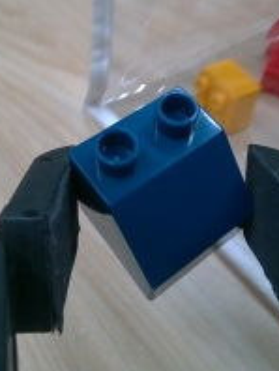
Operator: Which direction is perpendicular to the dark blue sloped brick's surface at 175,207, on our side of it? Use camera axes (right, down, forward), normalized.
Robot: (0.38, 0.21, -0.90)
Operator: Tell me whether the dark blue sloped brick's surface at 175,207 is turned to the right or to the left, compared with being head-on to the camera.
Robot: right
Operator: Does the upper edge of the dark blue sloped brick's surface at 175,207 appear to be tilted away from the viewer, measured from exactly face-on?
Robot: no
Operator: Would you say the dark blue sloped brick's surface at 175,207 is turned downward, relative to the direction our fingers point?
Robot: no
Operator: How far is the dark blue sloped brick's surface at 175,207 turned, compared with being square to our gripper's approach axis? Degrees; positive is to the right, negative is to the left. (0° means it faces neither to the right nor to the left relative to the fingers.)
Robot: 21
